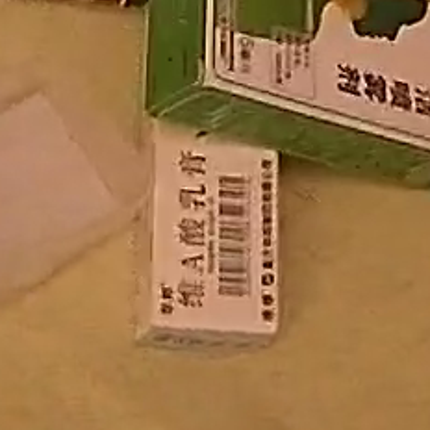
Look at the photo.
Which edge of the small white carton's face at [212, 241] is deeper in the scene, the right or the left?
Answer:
Right.
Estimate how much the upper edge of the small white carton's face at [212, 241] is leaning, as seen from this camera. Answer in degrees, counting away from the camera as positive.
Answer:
13
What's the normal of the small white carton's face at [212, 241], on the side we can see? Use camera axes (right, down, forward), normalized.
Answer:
x=0.28, y=-0.23, z=-0.93
